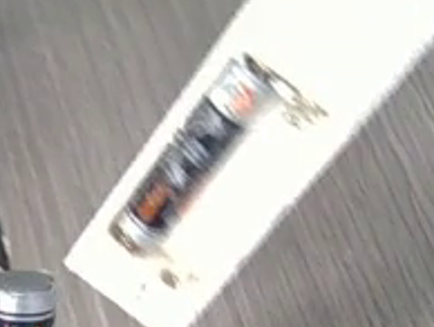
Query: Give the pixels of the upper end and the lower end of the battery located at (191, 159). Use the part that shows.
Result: (260, 65) and (125, 247)
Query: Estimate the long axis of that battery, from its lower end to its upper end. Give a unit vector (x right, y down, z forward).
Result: x=0.58, y=-0.76, z=-0.29
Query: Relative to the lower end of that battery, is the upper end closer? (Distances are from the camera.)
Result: Yep
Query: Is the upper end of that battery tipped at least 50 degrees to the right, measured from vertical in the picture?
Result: Nope
